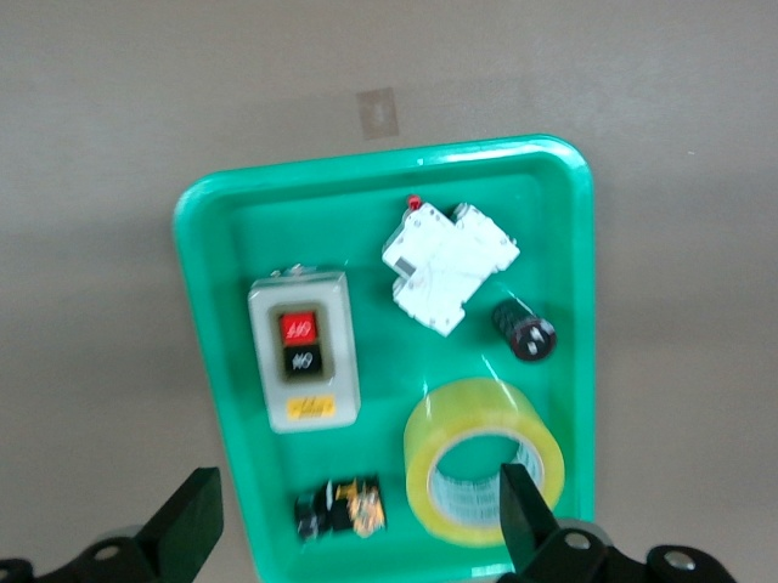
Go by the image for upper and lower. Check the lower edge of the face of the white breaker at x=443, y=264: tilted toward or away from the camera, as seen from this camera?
away
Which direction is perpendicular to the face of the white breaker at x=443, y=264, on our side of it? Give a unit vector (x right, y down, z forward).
[0.03, 0.25, -0.97]
